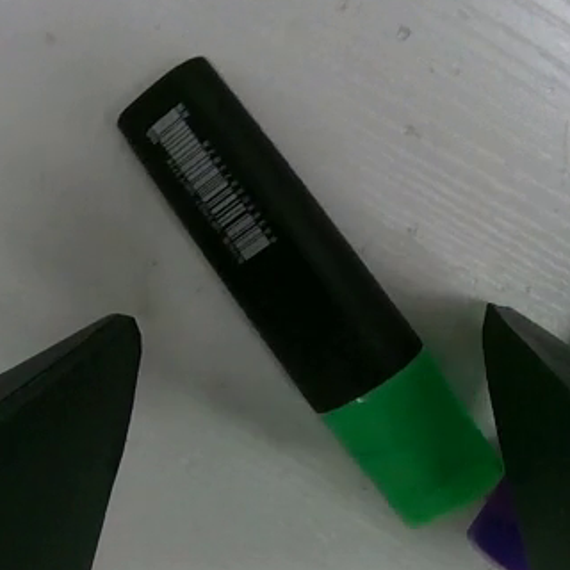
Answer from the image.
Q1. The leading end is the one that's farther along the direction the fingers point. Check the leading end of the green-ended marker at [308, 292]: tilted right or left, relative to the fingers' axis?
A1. Left.

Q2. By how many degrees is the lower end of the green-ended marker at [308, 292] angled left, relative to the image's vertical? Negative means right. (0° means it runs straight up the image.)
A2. -35

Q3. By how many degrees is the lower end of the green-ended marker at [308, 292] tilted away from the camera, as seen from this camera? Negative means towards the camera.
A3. 5

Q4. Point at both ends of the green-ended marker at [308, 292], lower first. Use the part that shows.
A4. [463, 510] and [158, 80]

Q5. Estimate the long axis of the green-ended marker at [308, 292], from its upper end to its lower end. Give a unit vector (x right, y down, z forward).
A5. (0.58, 0.81, 0.05)

